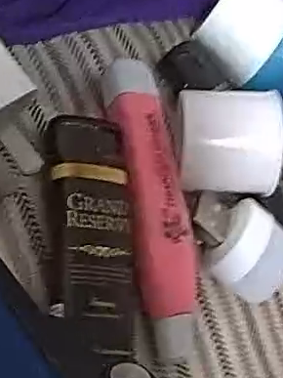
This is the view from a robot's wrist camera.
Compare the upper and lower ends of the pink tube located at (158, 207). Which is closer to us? Lower.
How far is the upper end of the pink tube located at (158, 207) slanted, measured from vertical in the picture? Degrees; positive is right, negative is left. -9
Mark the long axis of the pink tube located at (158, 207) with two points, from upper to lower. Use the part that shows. (126, 57) and (173, 360)
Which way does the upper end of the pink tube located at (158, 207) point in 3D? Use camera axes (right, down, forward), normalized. (-0.19, -0.91, 0.36)
